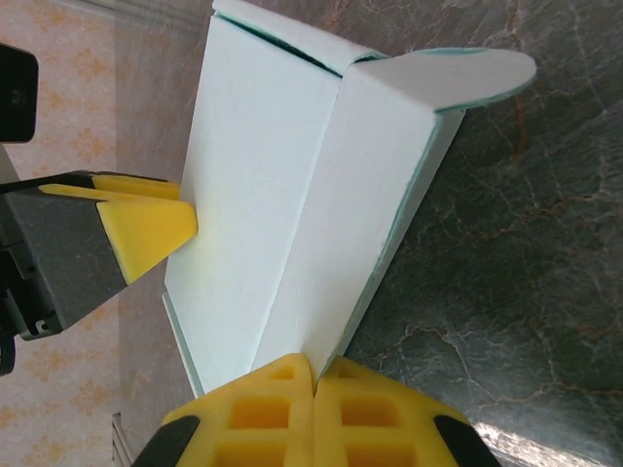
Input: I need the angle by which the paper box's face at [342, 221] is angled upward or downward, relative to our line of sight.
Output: upward by 4 degrees
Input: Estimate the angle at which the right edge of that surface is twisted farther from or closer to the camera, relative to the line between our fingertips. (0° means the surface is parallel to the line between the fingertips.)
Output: closer to the camera by 59 degrees
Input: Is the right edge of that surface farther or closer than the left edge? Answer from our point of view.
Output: closer
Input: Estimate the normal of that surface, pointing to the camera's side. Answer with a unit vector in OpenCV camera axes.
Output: x=-0.86, y=-0.02, z=-0.51
